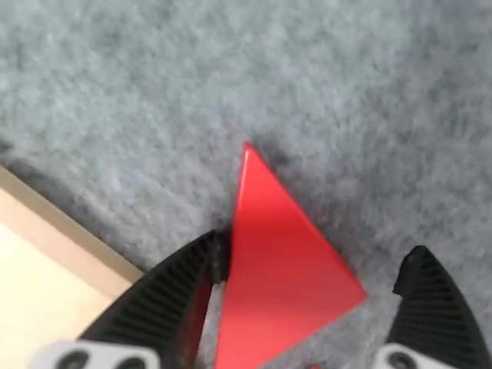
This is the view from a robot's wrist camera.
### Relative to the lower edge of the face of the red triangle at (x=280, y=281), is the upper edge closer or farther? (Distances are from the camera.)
Closer.

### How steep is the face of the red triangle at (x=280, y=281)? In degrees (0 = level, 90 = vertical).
4 deg.

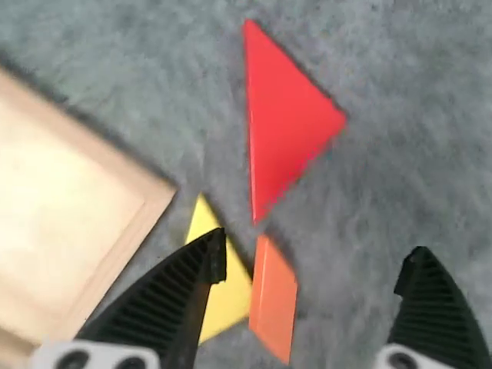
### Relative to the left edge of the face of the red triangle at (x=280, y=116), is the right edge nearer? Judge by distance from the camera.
No.

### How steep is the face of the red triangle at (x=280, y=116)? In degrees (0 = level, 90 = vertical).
3 deg.

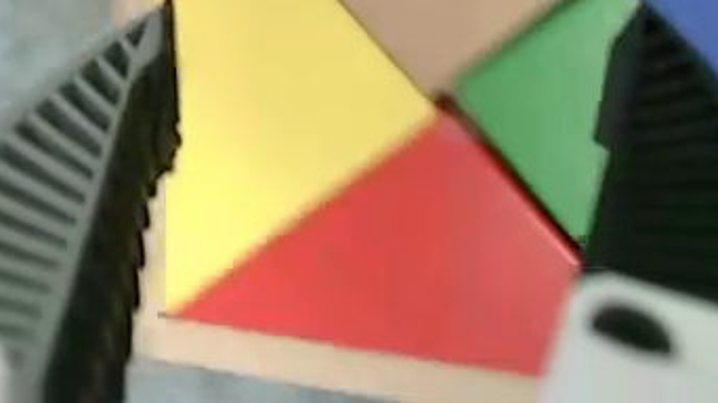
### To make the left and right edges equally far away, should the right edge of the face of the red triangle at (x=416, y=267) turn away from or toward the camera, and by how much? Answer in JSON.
{"turn": "away", "degrees": 4}

